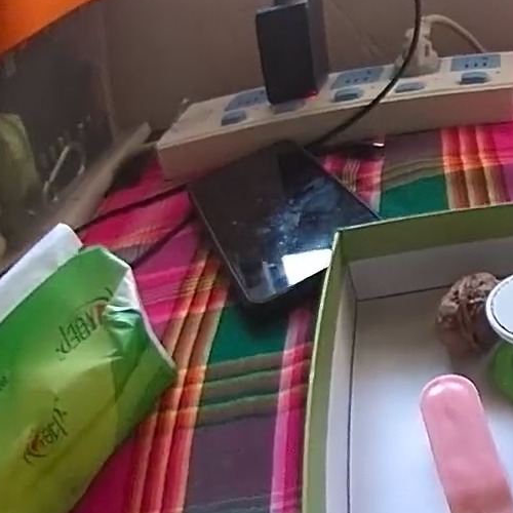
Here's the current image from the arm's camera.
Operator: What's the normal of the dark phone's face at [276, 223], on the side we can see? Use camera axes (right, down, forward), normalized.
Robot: x=-0.31, y=-0.81, z=-0.50
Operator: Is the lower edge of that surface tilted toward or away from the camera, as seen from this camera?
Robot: toward
